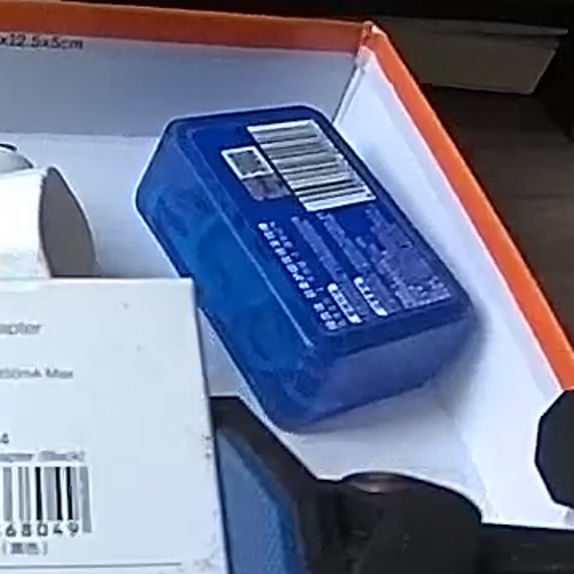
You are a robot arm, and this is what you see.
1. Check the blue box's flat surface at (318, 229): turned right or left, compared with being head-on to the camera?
Right
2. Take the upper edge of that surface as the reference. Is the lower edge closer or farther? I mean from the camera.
Closer
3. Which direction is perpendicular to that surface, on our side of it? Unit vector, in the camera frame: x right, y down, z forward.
x=0.34, y=-0.66, z=-0.68
